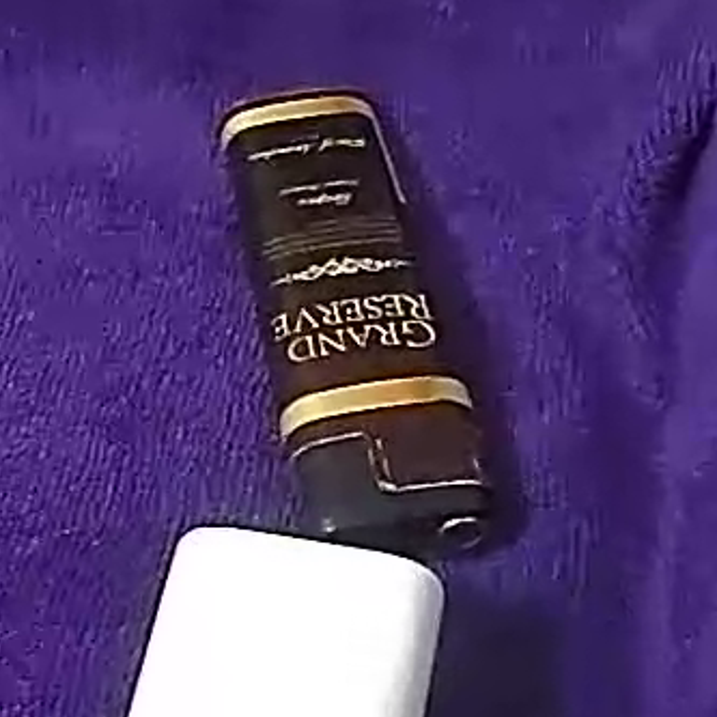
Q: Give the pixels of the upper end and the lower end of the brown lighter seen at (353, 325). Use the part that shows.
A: (292, 91) and (408, 561)
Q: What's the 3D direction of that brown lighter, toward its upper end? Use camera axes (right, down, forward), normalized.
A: x=-0.17, y=-0.75, z=0.64
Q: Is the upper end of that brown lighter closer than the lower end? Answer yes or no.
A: no
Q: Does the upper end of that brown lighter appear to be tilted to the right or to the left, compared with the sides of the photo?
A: left
